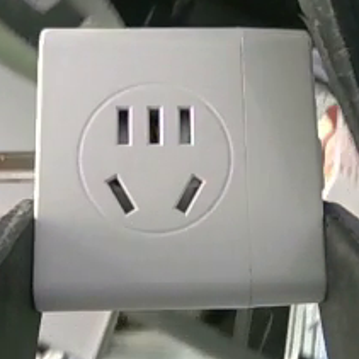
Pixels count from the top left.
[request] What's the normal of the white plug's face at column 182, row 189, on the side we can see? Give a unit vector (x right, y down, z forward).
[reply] (0.00, -0.20, -0.98)
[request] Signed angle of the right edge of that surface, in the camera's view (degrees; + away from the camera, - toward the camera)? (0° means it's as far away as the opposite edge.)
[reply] 0
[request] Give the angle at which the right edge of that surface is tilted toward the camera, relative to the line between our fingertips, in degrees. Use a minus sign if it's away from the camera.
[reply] -1
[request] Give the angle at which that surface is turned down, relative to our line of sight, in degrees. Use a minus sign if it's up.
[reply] -11
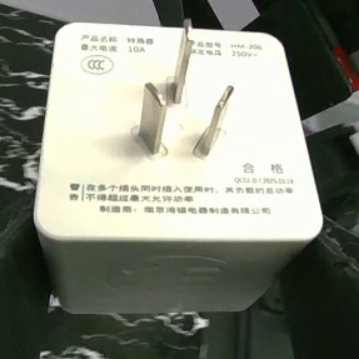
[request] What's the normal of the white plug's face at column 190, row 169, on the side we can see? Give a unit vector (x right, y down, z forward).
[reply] (0.10, -0.47, -0.88)
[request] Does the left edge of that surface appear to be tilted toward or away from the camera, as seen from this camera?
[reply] toward the camera
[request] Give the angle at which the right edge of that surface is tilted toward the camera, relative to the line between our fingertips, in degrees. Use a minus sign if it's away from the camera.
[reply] -5
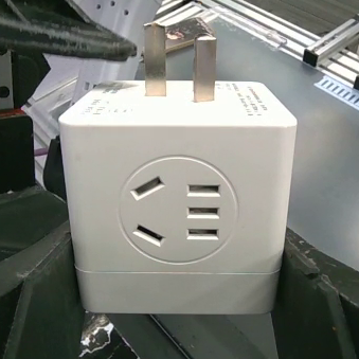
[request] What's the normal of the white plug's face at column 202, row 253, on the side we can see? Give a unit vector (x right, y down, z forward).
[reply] (-0.02, 0.39, -0.92)
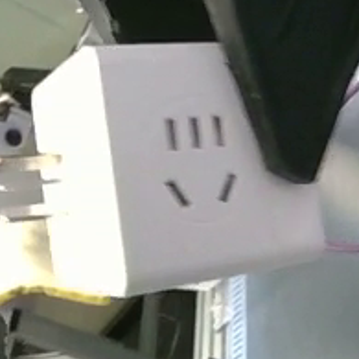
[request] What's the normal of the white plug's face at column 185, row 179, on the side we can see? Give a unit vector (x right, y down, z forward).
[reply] (0.39, -0.08, -0.92)
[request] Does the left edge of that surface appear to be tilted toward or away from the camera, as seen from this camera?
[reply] toward the camera
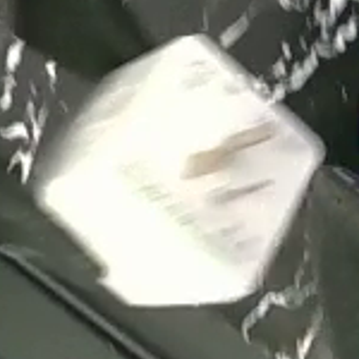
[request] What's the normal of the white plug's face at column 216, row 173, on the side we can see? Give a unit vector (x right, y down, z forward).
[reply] (0.51, -0.14, -0.85)
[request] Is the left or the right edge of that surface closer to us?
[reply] the left edge
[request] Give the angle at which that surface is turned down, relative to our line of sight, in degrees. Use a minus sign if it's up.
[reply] -10
